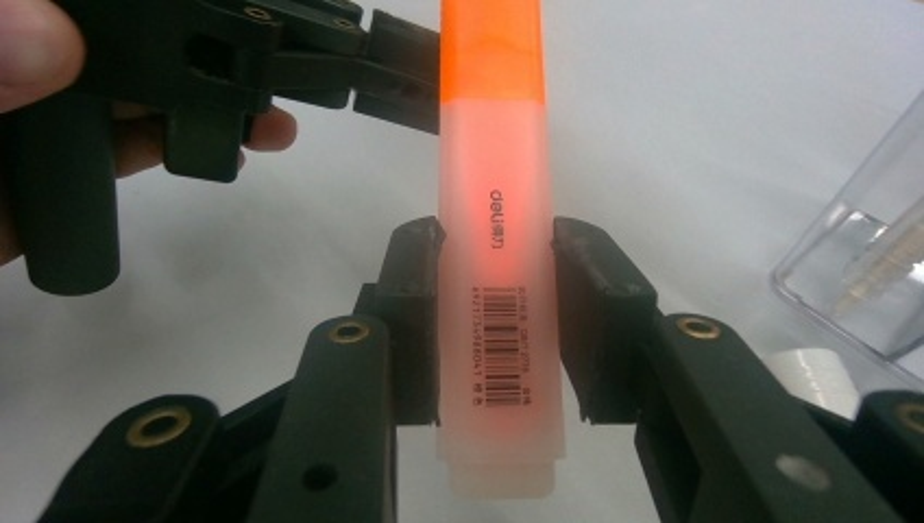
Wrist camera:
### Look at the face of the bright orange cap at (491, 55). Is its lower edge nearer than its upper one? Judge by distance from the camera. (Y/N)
Y

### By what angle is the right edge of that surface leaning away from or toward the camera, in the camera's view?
4° away from the camera

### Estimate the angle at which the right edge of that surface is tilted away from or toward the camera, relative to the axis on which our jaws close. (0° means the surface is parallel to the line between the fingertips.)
0°

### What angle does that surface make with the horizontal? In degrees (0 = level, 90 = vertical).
27°

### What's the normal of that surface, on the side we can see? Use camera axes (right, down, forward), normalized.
x=0.01, y=-0.14, z=-0.99

